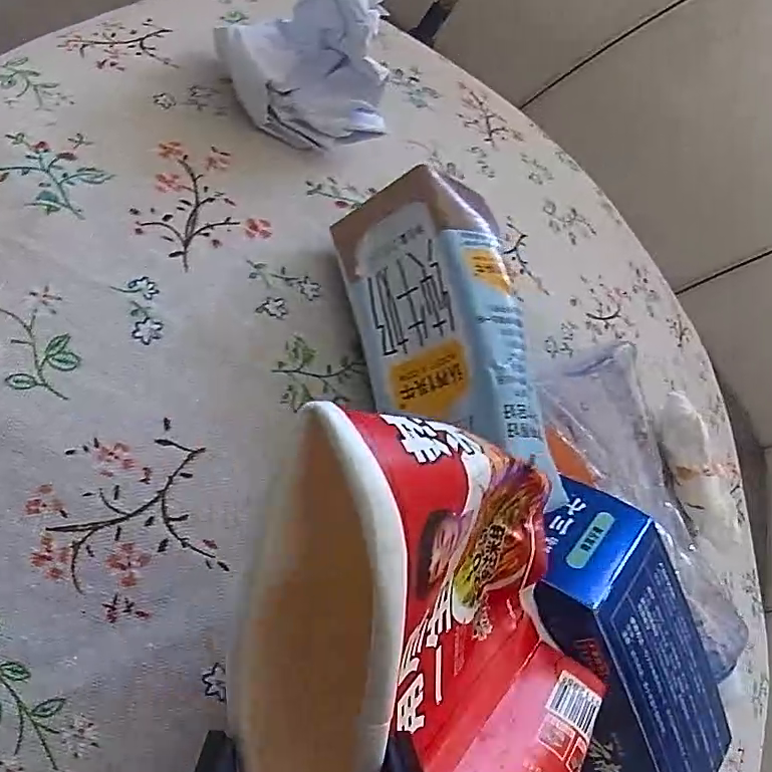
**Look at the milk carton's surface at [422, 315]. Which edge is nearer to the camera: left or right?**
the right edge

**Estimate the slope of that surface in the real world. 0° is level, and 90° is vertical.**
87°

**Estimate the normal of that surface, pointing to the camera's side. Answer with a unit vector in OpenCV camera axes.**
[-0.73, -0.02, -0.68]

